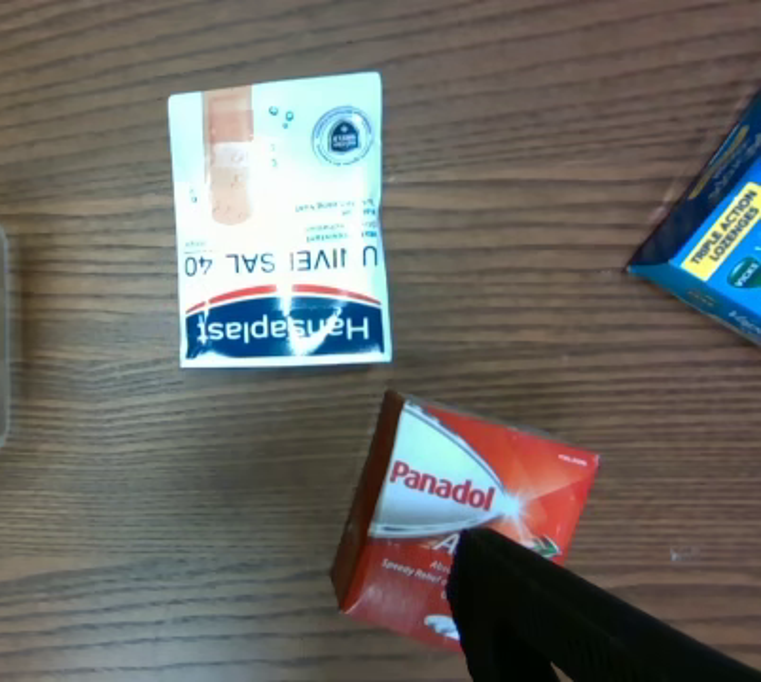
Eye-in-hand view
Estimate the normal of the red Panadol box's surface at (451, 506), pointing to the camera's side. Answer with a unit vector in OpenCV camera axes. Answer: (0.19, 0.03, -0.98)
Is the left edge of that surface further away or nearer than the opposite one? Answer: Nearer
